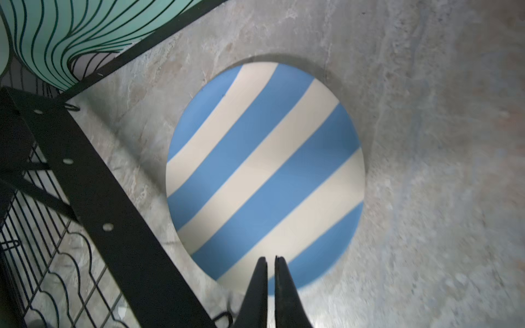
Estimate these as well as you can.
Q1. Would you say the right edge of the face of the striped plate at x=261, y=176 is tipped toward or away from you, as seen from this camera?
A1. toward

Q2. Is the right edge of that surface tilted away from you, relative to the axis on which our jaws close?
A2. no

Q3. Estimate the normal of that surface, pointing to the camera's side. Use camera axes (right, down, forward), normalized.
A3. x=-0.37, y=-0.05, z=-0.93

